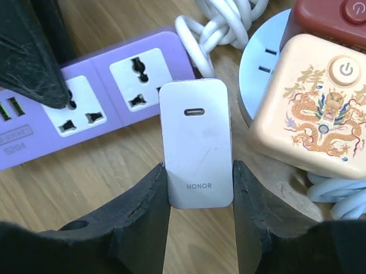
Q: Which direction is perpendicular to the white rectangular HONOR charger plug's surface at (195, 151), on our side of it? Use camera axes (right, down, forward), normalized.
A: (-0.09, 0.19, -0.98)
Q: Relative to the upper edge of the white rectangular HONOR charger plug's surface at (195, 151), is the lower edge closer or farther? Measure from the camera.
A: Farther
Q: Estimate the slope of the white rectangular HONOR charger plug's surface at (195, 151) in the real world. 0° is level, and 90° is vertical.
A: 16 degrees
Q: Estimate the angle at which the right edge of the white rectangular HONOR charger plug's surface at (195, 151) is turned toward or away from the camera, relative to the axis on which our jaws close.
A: Away by 1 degree
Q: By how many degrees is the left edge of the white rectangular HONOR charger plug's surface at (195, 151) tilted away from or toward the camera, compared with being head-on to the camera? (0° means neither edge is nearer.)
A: Away by 3 degrees
